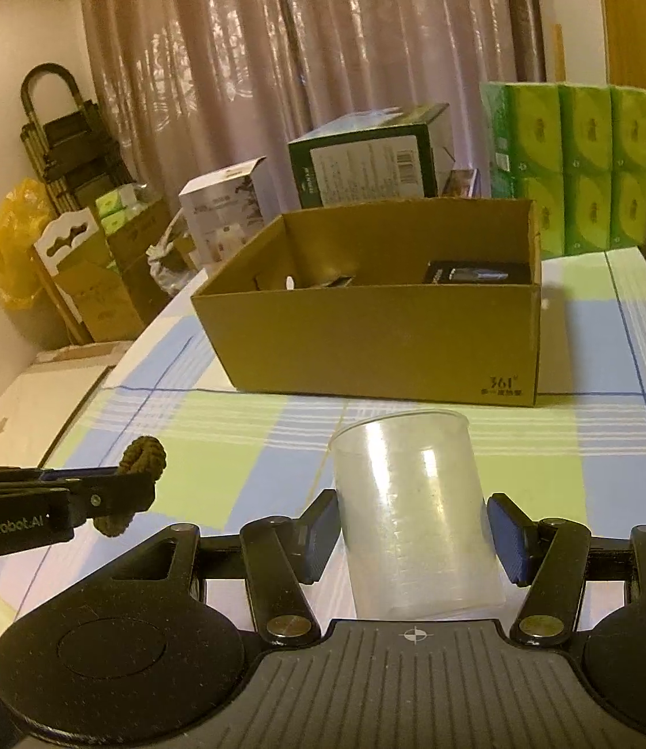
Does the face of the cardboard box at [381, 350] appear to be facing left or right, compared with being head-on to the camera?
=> Left
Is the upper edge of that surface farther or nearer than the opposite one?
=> Nearer
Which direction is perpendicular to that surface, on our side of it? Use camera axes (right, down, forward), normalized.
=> [-0.35, 0.67, -0.65]
